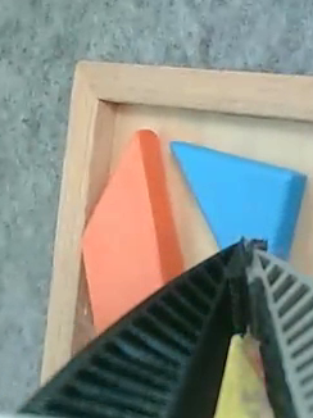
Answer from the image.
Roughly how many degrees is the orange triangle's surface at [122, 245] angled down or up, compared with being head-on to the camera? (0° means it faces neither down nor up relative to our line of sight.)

Down by 4°.

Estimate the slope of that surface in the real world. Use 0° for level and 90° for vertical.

4°.

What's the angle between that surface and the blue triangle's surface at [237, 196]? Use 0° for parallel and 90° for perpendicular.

1°.

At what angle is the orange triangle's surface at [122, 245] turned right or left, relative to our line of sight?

Left by 44°.

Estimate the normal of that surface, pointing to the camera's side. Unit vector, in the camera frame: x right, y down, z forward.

[-0.65, 0.01, -0.76]

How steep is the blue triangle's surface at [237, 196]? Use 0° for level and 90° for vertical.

3°.

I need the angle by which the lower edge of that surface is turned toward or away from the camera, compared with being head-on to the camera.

0°.

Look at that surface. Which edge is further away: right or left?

Left.

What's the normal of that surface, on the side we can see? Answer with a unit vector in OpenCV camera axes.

[-0.64, 0.01, -0.77]

